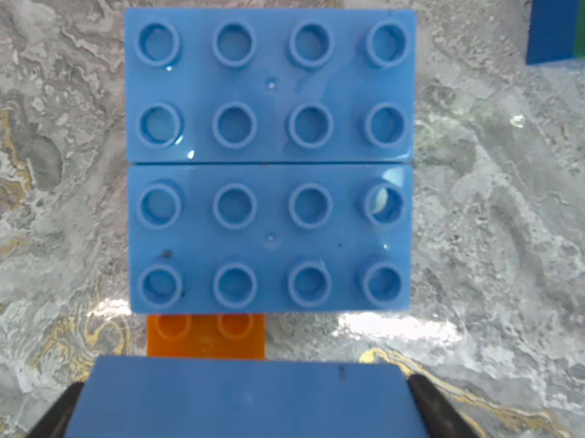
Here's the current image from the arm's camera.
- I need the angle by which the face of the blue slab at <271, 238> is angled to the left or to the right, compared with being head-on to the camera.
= Right by 6°.
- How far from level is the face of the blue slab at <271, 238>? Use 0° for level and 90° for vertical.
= 1°.
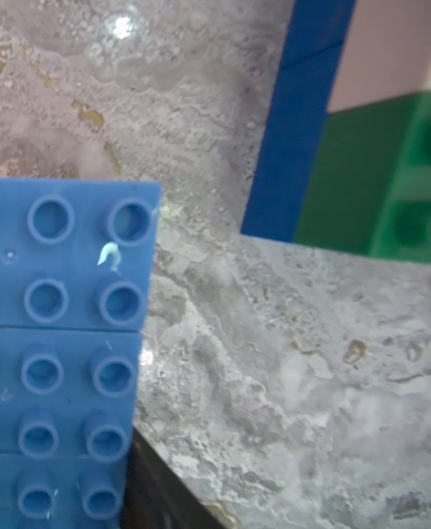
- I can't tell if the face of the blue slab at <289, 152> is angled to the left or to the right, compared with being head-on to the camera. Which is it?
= Left.
